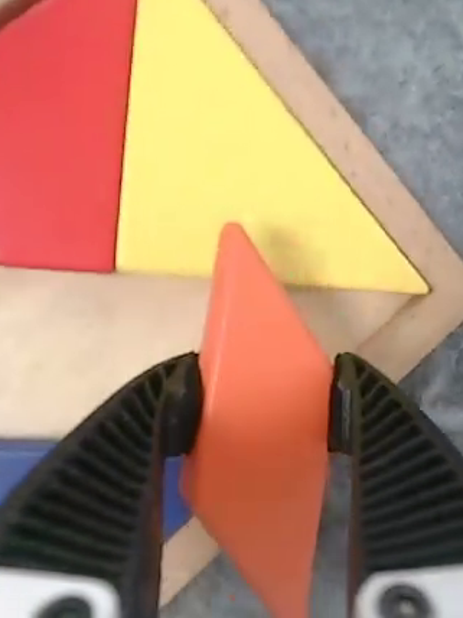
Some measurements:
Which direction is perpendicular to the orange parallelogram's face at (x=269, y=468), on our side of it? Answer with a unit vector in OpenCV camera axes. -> x=0.29, y=0.09, z=-0.95
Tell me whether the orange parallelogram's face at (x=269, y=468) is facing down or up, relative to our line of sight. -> Down
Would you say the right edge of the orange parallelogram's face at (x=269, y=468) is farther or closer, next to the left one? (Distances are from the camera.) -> Farther
